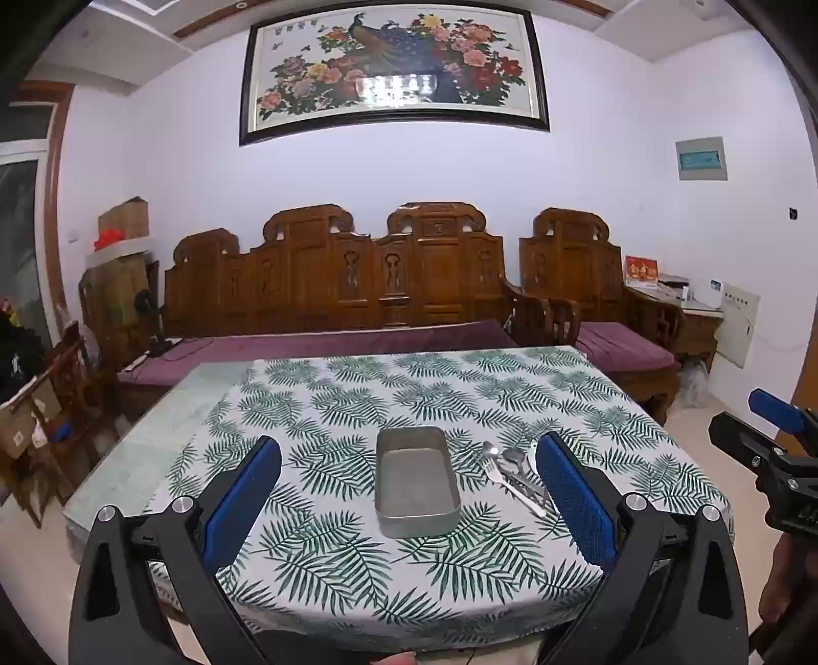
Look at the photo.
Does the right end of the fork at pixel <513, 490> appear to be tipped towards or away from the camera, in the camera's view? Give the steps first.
Ends: right <545, 517>; left <480, 462>
Axis, left to right (right, down, forward): [0.47, 0.27, -0.84]
Result: towards
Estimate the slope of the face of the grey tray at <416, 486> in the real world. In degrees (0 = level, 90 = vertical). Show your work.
Normal (right, down, forward): [-0.01, -0.94, -0.34]
Up: [-0.04, -0.94, -0.33]
Result: 2 degrees
